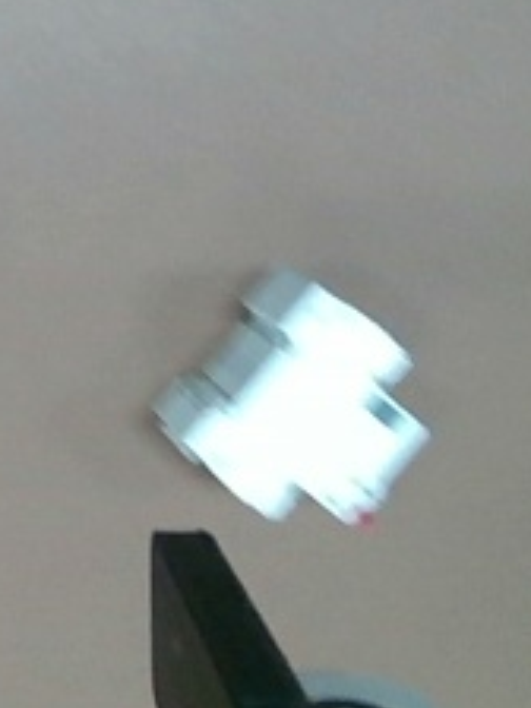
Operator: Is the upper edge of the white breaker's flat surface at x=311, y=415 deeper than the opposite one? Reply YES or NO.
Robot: NO
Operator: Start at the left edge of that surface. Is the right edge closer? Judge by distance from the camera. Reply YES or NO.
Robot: NO
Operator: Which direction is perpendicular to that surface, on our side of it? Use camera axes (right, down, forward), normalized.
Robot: (0.37, 0.29, -0.89)
